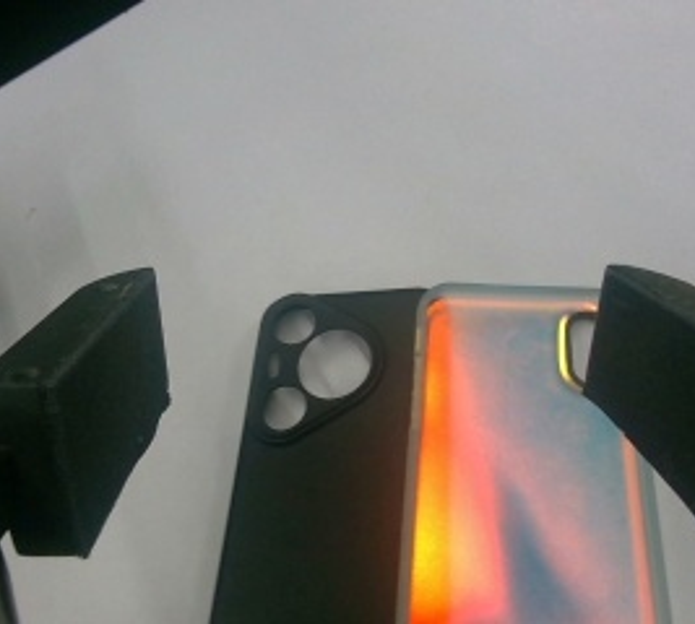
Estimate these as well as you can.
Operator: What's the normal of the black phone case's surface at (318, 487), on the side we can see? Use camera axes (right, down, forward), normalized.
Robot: [-0.27, -0.50, -0.83]
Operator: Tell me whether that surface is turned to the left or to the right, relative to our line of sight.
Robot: To the left
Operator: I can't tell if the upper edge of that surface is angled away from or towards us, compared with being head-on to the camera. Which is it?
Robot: Away from us
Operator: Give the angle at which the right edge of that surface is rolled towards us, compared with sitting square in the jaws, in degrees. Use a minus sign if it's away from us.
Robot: 17
